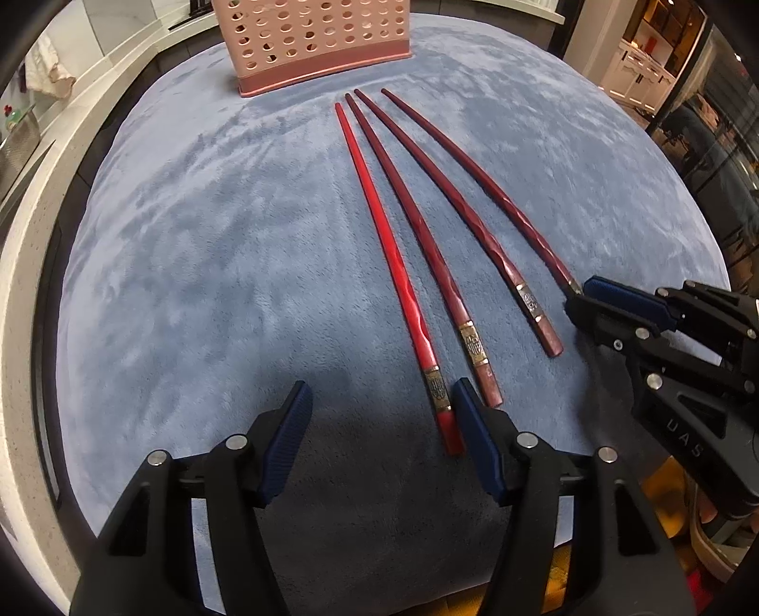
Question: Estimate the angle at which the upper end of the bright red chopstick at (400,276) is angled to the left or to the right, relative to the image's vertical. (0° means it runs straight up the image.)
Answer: 19 degrees left

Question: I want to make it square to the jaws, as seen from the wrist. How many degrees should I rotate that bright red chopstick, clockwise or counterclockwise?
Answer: turn it 19 degrees CW

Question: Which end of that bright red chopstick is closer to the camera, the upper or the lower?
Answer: lower

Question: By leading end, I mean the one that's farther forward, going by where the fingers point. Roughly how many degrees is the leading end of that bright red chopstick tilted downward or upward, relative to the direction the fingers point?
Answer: 56 degrees up

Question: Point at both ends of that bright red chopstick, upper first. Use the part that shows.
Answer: (335,103) and (456,454)

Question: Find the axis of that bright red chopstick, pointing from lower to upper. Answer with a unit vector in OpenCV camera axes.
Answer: [-0.27, -0.91, 0.31]

